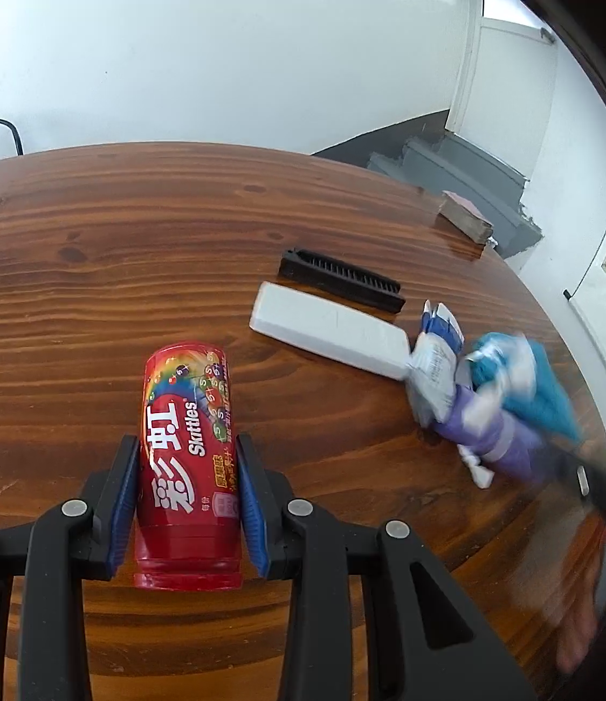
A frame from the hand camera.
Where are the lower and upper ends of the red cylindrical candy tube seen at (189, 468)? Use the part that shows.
(193, 591) and (185, 342)
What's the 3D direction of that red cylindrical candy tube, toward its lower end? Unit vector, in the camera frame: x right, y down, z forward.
x=0.23, y=0.81, z=-0.54
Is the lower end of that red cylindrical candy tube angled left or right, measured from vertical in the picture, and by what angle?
Right by 2 degrees.
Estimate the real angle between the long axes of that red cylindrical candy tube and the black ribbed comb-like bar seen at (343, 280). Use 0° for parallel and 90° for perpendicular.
68 degrees.
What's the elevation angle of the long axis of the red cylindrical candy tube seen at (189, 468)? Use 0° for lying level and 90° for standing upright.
4 degrees.
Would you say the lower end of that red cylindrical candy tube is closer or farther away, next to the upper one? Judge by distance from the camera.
Closer.
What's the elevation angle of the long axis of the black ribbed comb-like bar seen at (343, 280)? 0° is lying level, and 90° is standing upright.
0 degrees.
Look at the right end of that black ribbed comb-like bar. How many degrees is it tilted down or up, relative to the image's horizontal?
Down by 20 degrees.
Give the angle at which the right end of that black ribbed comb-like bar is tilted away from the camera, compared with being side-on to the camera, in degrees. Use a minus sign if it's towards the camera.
12
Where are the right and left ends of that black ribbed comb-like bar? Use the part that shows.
(404, 304) and (281, 258)
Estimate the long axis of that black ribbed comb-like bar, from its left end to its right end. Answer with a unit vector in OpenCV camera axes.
x=0.94, y=0.31, z=0.15
